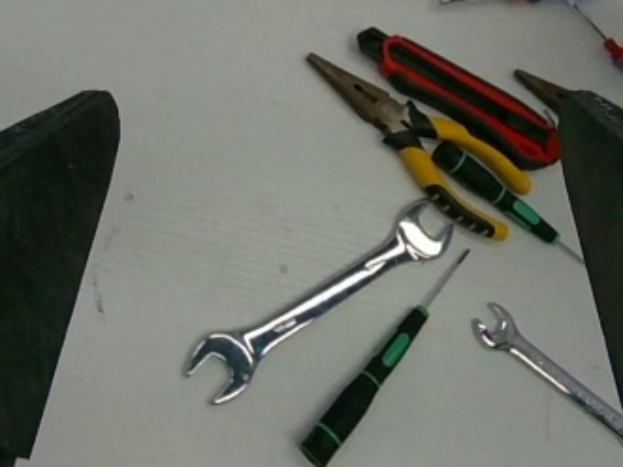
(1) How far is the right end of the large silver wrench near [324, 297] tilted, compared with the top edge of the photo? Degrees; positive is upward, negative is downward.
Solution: 34
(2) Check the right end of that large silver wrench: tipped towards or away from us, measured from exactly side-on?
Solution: away
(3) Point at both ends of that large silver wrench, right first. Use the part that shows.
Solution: [445, 215] and [192, 387]
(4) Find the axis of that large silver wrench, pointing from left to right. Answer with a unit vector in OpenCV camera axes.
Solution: (0.81, -0.48, 0.34)
